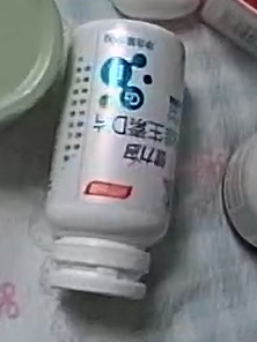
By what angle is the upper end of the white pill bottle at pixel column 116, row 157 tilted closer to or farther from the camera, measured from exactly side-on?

8° farther

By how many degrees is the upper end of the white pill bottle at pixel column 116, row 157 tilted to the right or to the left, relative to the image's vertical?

9° right

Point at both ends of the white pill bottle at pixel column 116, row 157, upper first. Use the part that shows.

column 137, row 18 and column 92, row 295

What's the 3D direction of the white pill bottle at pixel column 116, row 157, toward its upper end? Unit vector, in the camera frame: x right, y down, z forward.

[0.16, -0.98, 0.12]

